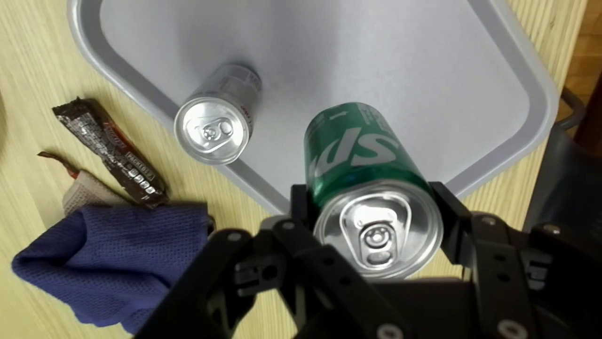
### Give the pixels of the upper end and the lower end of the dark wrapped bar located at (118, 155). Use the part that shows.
(68, 98) and (162, 205)

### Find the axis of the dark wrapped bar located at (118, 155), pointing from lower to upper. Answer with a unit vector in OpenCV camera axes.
[-0.47, -0.78, -0.42]

